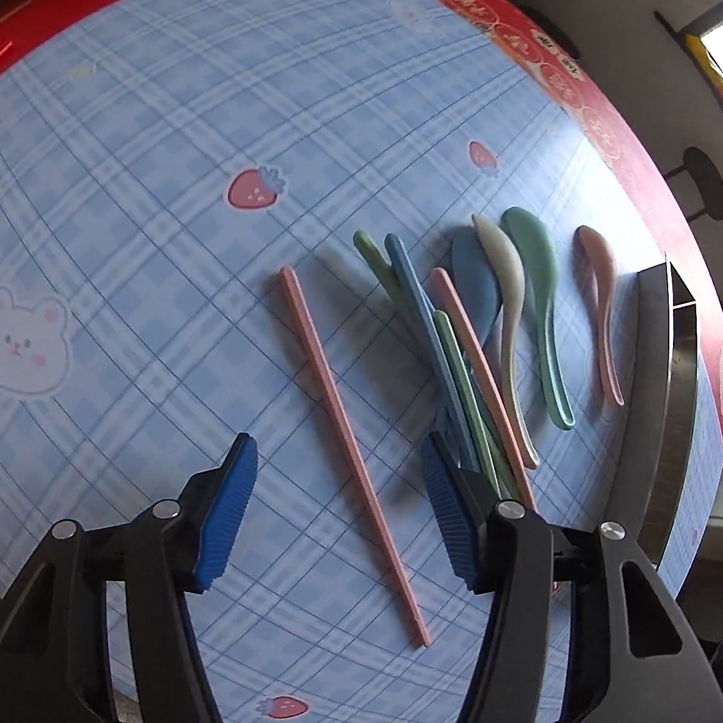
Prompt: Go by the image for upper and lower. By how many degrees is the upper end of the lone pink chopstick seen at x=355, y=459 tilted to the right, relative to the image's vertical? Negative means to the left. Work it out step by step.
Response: Ends: upper x=284, y=266; lower x=429, y=646
Result: -21

